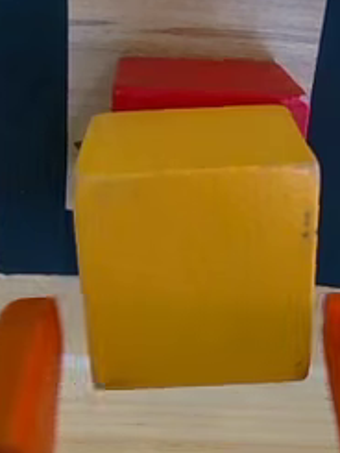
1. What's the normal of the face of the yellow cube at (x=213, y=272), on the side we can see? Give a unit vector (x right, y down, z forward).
[0.03, 0.39, -0.92]
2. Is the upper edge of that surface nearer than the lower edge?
Yes.
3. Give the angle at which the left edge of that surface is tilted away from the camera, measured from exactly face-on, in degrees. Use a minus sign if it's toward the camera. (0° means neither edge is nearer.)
-5
